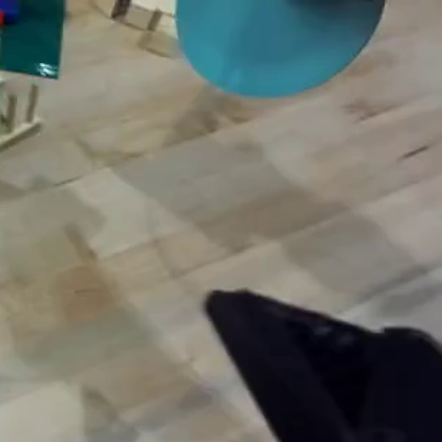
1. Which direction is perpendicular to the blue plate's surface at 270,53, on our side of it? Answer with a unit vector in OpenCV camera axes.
(-0.22, 0.50, -0.83)
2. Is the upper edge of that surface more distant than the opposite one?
no
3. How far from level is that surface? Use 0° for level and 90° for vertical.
72°
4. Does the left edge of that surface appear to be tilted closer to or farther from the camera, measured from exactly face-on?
farther
